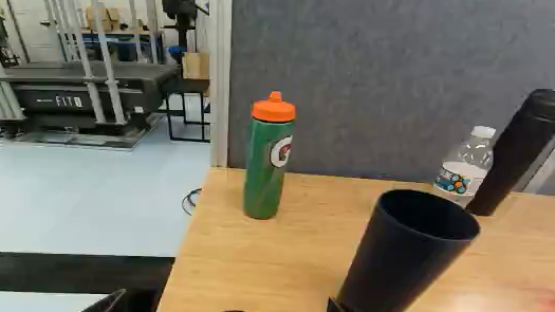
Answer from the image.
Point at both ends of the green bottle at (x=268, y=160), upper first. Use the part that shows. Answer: (x=277, y=91) and (x=260, y=218)
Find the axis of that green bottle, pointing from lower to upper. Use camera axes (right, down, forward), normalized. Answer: x=0.12, y=-0.93, z=-0.36
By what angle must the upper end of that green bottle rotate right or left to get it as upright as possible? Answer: turn it 1° left
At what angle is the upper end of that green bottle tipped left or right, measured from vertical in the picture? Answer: 8° right
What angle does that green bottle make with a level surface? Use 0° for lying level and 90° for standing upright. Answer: 88°
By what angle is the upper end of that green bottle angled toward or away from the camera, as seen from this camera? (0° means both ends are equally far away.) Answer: 23° toward
